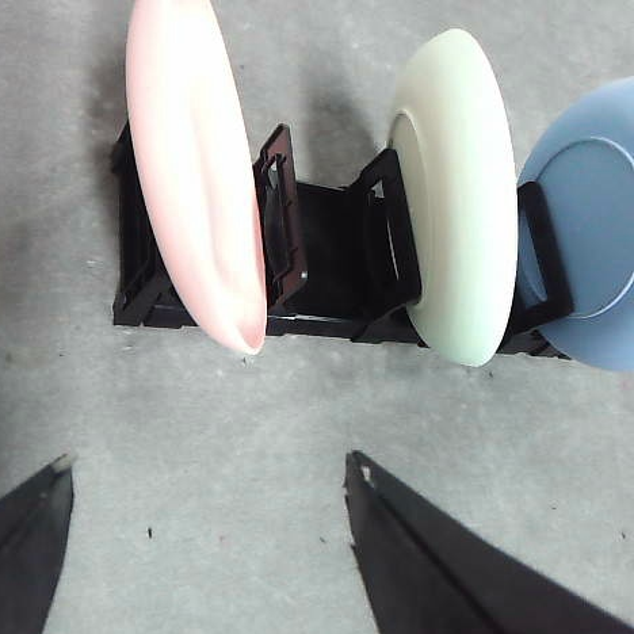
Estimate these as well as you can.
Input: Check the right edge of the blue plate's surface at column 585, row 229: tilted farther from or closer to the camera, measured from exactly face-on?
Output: Closer.
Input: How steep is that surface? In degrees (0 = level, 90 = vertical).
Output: 80 degrees.
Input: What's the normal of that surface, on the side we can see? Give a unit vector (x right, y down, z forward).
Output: x=-0.92, y=0.01, z=-0.40
